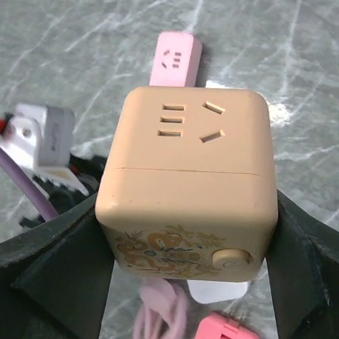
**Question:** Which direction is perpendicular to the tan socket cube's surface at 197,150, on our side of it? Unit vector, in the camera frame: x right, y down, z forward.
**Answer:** [-0.06, -0.60, -0.80]

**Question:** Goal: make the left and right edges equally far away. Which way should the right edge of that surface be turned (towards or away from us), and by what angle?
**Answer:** 0 degrees

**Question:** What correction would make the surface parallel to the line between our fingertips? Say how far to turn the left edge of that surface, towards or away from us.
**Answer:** turn it away from us by 1 degree

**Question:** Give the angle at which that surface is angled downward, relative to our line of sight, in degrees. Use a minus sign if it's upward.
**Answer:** -40

